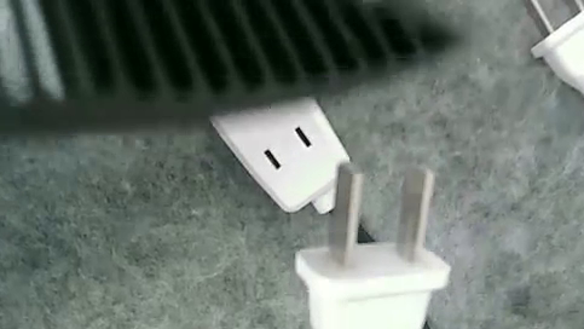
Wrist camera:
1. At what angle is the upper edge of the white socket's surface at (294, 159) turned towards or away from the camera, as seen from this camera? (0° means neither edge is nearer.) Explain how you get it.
Normal (right, down, forward): (0.01, 0.20, -0.98)
Result: towards the camera by 11°
